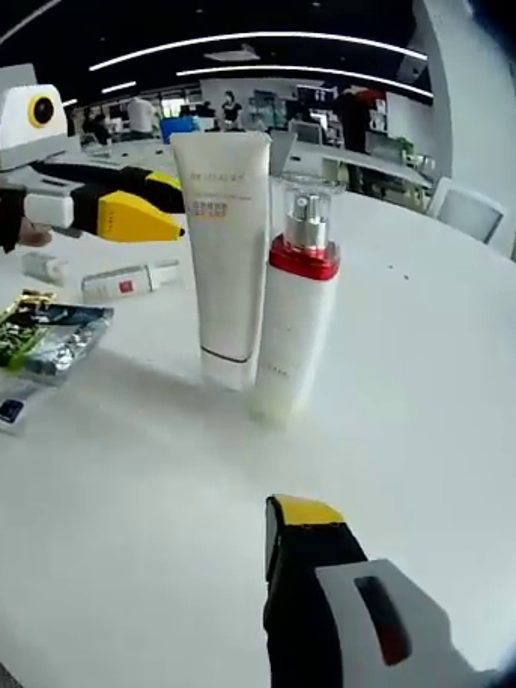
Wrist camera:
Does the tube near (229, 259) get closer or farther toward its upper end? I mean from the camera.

Closer

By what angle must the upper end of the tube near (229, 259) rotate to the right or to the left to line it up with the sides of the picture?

Turn it 3 degrees right

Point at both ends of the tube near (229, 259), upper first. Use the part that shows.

(215, 131) and (229, 388)

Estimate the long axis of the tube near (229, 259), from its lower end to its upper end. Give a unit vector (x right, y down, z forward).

[0.07, -0.82, -0.57]

